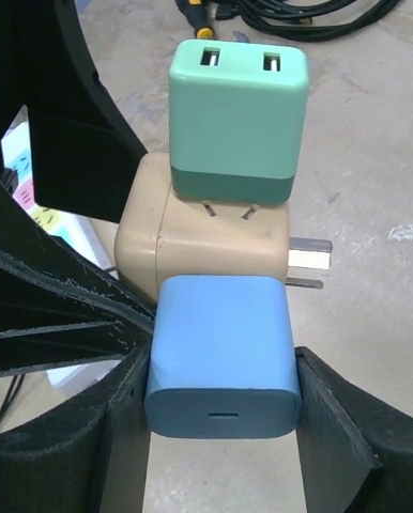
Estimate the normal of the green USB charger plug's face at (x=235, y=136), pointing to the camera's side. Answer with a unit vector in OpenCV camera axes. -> (-0.11, 0.71, -0.70)
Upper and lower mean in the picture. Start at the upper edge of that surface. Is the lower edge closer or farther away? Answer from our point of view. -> farther away
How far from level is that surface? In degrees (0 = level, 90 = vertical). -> 70°
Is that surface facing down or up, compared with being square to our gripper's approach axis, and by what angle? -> up by 1°
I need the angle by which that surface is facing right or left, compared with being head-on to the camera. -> left by 5°
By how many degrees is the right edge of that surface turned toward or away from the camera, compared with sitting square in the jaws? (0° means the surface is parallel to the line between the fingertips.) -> toward by 5°
